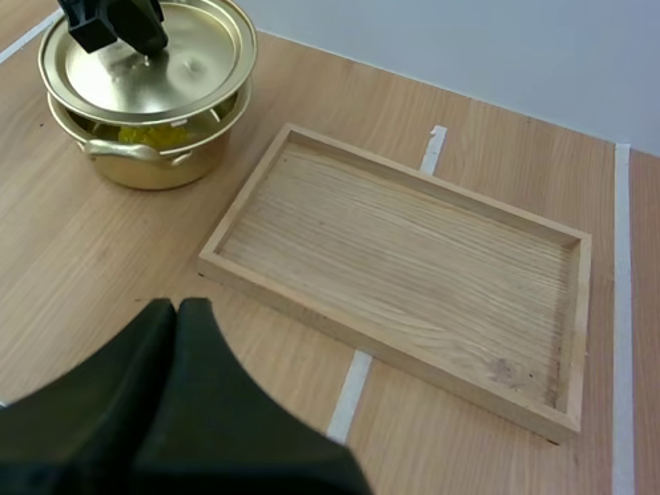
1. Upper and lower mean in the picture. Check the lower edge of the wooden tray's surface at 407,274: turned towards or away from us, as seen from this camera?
Towards us.
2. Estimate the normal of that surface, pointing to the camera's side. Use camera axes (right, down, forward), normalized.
(0.17, -0.53, -0.83)
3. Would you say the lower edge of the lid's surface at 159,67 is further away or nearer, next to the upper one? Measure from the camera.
Nearer.
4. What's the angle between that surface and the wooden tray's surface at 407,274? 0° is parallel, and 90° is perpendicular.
6 deg.
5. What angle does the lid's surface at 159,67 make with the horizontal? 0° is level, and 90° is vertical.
6 deg.
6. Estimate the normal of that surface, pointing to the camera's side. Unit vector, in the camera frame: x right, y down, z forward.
(0.19, -0.44, -0.88)
